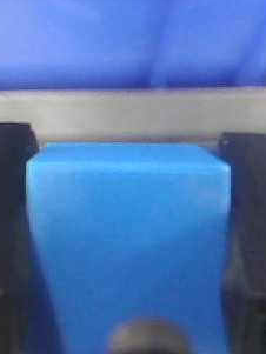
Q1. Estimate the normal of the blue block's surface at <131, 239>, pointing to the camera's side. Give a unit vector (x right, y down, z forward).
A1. x=0.09, y=0.35, z=-0.93

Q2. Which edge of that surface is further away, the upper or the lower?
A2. The lower edge

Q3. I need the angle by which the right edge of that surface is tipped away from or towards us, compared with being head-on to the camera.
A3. 6° away from us

